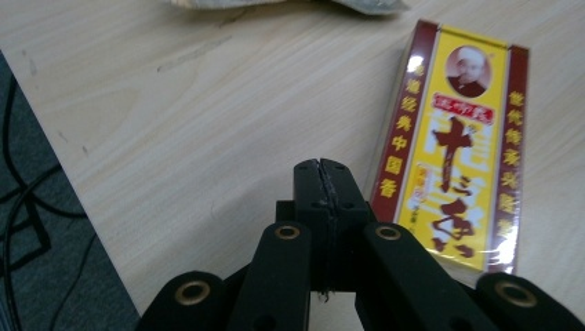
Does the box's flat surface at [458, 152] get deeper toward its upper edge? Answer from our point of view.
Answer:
Yes.
